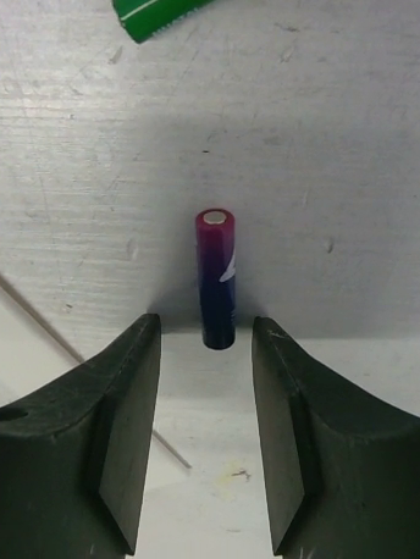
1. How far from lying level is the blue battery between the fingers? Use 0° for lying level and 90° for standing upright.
0°.
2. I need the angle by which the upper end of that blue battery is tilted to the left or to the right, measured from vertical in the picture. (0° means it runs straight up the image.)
Left by 1°.
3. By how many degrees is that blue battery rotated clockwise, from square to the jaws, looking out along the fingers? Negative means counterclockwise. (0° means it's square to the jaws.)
-2
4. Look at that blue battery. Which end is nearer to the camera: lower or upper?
Upper.
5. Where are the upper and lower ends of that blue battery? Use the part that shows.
(x=216, y=209) and (x=218, y=349)
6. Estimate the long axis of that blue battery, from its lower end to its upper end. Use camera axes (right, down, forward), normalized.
[-0.02, -0.79, -0.61]
